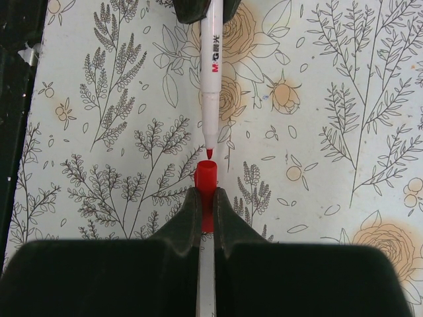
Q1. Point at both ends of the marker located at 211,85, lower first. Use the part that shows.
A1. 210,158 and 212,0

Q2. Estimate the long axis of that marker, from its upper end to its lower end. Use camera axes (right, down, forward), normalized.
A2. (-0.02, 0.90, 0.43)

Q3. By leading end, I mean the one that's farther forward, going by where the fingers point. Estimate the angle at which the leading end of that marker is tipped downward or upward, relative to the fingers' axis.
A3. upward by 66 deg

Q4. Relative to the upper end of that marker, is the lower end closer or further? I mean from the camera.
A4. further

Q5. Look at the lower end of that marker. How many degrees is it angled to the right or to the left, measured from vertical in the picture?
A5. to the left by 1 deg

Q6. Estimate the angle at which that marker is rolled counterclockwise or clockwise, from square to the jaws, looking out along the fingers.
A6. clockwise by 1 deg

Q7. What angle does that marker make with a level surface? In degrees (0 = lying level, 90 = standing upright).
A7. 24 deg

